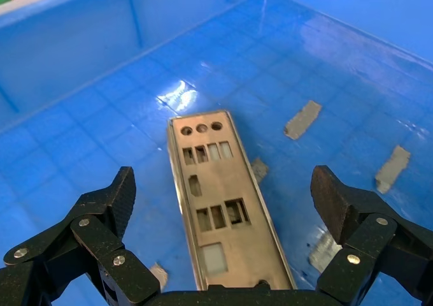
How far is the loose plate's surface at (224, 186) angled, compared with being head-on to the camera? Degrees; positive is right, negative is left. 4
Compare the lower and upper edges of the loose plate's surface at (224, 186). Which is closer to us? Lower.
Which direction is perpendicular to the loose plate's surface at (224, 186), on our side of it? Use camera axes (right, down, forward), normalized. (0.03, -0.56, -0.83)
